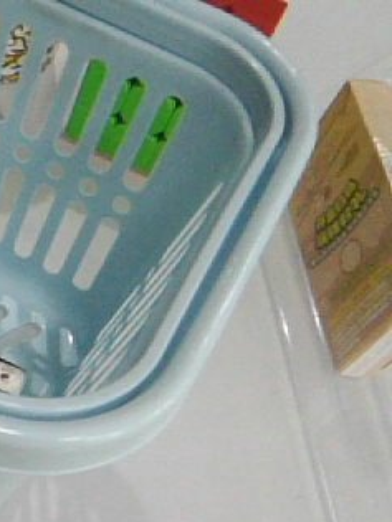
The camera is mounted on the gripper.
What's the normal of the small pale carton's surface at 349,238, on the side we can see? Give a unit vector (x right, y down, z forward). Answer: x=-0.90, y=-0.11, z=-0.43
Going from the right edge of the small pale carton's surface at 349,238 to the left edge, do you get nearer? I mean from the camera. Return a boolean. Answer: False
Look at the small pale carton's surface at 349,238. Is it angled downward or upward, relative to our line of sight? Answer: Upward.
